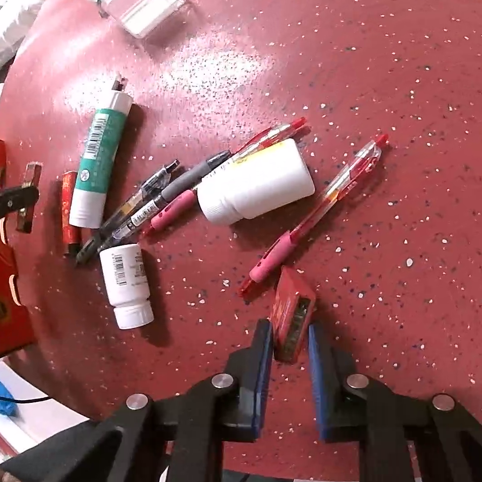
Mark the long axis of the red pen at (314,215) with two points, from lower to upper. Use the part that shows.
(240,294) and (387,136)
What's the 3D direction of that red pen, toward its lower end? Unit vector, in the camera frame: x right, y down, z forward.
x=-0.65, y=0.74, z=0.16
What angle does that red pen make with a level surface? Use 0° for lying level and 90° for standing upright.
2 degrees.
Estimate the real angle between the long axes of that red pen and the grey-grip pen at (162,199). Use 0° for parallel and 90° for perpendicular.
17 degrees.
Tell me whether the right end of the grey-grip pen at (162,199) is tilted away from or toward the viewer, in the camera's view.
Toward.
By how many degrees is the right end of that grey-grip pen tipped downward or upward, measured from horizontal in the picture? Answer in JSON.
{"direction": "up", "degrees": 39}
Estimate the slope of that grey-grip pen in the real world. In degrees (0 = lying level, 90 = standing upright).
1 degree.
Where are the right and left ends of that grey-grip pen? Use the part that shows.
(229,150) and (100,253)
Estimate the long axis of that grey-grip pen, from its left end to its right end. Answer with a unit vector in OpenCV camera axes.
x=0.82, y=-0.51, z=-0.27
